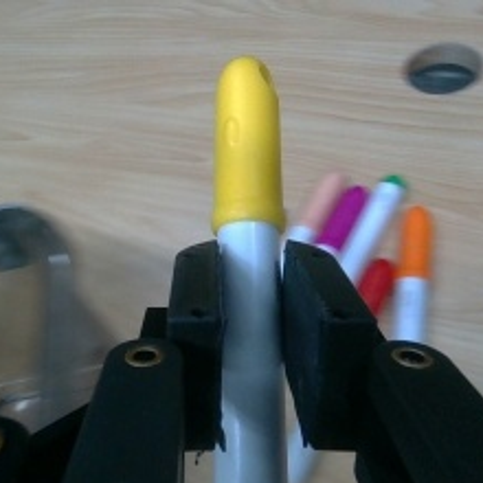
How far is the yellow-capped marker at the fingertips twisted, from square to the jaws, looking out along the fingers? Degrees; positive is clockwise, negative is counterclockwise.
1
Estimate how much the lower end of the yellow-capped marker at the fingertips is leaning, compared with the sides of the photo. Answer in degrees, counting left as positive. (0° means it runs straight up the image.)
0
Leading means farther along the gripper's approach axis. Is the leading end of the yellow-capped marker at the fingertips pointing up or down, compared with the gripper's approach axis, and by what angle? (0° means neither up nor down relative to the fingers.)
60 degrees up
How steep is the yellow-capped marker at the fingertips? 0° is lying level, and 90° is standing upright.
16 degrees
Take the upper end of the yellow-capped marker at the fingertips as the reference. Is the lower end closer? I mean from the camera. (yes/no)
Yes
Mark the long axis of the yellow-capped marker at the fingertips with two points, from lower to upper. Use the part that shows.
<247, 231> and <248, 57>
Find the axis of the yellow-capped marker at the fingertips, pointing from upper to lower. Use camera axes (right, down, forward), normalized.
[-0.01, 0.97, -0.25]
